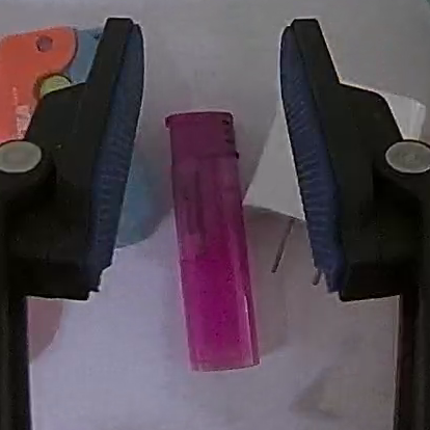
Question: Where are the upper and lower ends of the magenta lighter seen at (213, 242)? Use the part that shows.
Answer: (199, 111) and (227, 371)

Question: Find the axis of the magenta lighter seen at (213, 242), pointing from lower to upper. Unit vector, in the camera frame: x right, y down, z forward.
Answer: (-0.10, -0.99, 0.02)

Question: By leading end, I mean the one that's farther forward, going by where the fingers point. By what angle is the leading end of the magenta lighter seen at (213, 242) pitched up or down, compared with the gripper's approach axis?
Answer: 43 degrees up

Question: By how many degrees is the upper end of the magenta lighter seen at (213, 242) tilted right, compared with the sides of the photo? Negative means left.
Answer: -6

